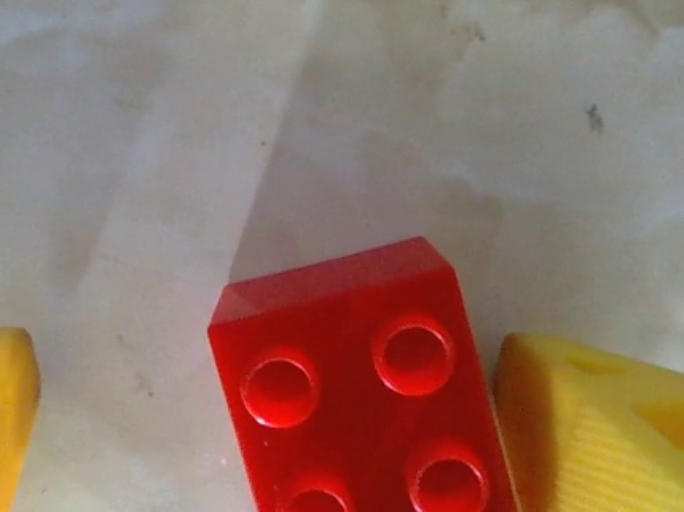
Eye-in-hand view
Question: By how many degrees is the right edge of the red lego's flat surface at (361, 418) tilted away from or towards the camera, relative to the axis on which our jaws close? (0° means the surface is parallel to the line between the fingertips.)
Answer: towards the camera by 4 degrees

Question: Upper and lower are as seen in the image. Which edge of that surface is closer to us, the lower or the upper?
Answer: the upper edge

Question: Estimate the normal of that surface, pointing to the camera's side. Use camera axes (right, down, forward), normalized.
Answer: x=0.06, y=0.19, z=-0.98

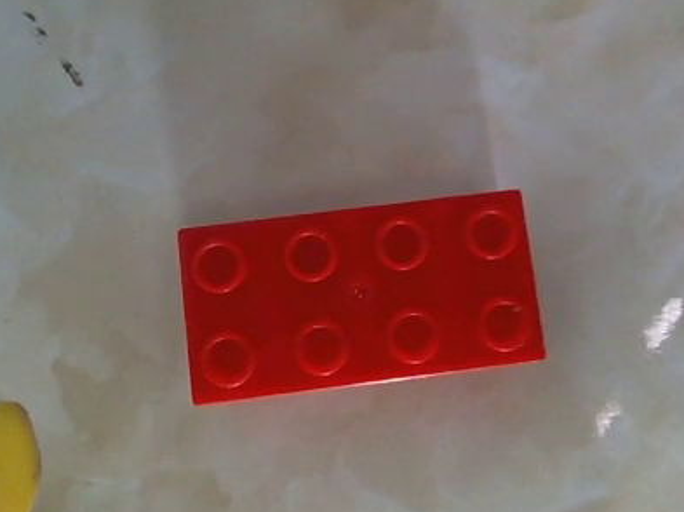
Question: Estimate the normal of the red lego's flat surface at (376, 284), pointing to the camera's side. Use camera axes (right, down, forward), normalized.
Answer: x=-0.01, y=-0.02, z=-1.00

